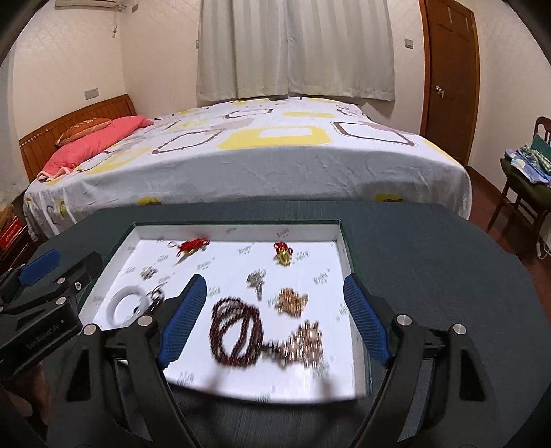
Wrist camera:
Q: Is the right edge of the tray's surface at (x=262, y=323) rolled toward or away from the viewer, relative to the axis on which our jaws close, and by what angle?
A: 4 degrees toward
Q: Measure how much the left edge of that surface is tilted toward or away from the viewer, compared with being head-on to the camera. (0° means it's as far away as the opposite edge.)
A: 8 degrees away
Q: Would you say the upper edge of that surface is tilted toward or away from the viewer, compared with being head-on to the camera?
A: away
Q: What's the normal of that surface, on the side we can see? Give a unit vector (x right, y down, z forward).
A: (-0.07, -0.79, -0.61)
